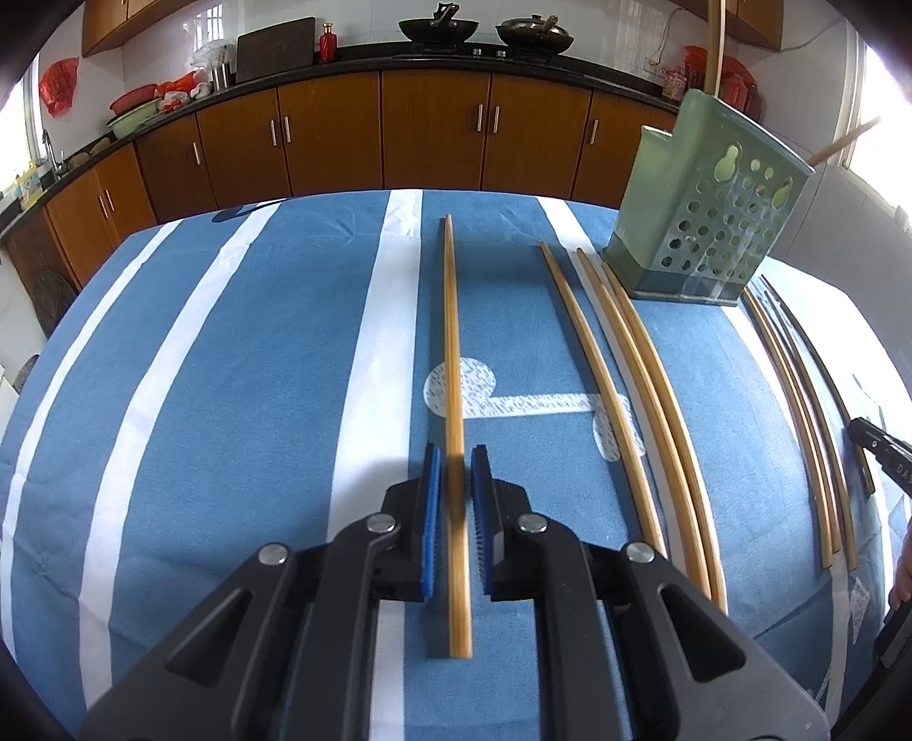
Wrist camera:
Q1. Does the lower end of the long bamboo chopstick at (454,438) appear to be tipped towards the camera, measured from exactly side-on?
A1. yes

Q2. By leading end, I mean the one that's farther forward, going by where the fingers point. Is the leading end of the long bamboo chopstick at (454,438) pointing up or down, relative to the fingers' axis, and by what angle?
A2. 36° up

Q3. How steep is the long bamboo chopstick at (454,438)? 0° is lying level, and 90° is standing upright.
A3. 0°

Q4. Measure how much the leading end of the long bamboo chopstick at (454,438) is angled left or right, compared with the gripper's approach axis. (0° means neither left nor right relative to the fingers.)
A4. 2° left

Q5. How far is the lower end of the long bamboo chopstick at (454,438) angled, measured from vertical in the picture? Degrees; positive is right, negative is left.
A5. 2

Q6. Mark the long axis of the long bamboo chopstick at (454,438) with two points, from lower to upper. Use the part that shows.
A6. (461,658) and (448,215)

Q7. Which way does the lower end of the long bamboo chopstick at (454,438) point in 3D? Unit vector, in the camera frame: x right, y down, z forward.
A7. (0.03, 0.78, -0.63)

